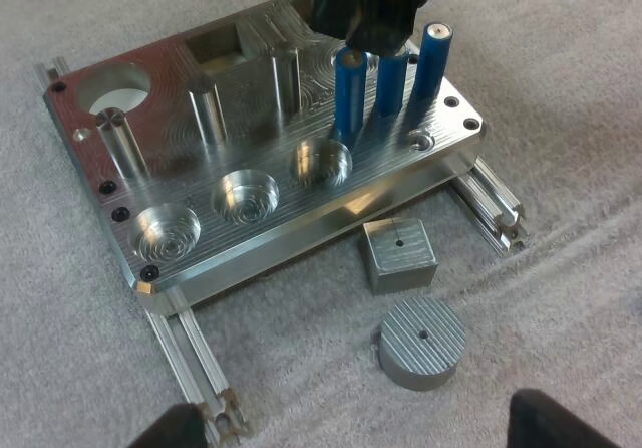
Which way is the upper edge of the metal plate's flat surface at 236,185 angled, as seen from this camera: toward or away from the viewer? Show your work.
Normal (right, down, forward): [0.00, -0.53, -0.85]
Result: Away.
